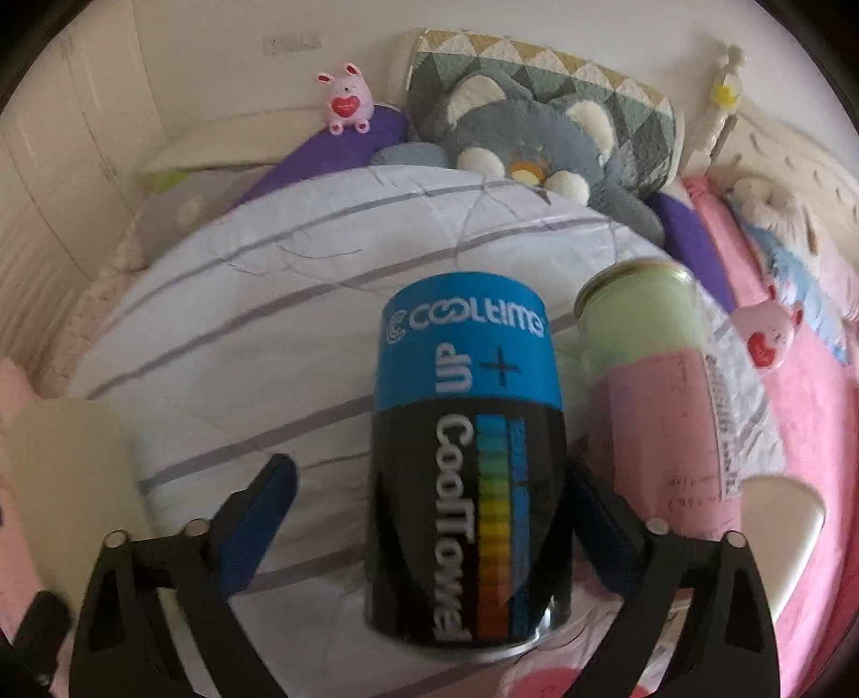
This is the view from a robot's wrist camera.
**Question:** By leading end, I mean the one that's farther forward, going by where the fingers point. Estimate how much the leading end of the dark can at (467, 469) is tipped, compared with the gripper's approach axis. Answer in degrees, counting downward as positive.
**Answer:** -50

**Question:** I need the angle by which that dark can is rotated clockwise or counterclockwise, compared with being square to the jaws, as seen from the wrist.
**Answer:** 0 degrees

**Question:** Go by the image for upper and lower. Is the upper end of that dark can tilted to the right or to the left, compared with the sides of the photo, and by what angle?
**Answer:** 1 degree to the left

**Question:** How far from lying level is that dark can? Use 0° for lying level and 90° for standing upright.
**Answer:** 1 degree

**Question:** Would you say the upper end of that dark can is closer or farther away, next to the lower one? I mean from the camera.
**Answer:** farther away

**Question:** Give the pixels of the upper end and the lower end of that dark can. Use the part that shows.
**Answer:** (457, 272) and (466, 661)

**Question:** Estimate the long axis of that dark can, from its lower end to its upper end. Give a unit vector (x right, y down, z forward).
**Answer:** (0.00, -0.88, 0.48)

